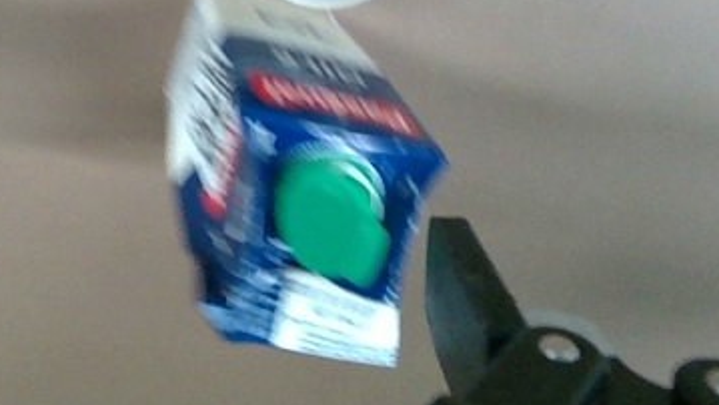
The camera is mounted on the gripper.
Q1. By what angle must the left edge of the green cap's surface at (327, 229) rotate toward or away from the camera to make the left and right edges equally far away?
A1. turn it 4° away from the camera

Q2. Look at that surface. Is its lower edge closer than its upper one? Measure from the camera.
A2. no

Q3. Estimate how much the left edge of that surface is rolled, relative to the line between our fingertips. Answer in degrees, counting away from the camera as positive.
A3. 1

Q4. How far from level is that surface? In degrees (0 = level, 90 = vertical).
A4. 13°

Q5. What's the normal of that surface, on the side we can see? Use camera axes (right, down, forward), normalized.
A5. x=0.11, y=0.28, z=-0.95

